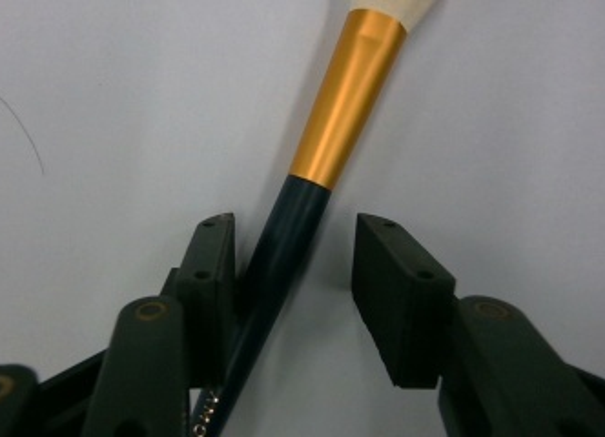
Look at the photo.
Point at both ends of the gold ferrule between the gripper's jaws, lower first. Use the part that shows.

x=309, y=182 and x=381, y=14

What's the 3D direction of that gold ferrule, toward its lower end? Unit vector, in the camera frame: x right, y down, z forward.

(-0.39, 0.92, -0.01)

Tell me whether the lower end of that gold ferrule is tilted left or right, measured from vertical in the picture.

left

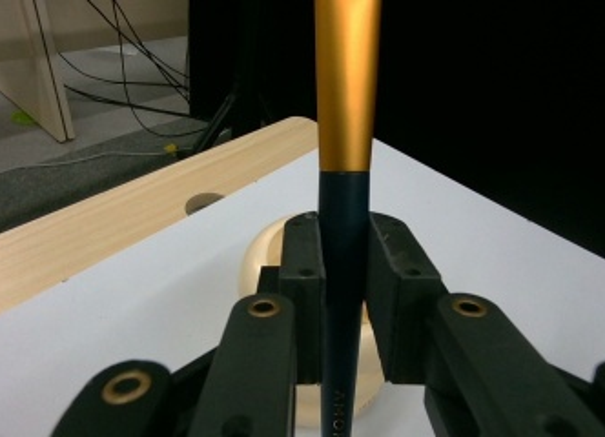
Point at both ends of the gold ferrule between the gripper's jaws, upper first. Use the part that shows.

x=352, y=0 and x=344, y=171

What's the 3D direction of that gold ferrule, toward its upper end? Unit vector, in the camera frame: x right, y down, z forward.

(0.01, -0.95, -0.31)

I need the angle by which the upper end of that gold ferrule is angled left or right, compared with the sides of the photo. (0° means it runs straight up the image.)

right by 2°

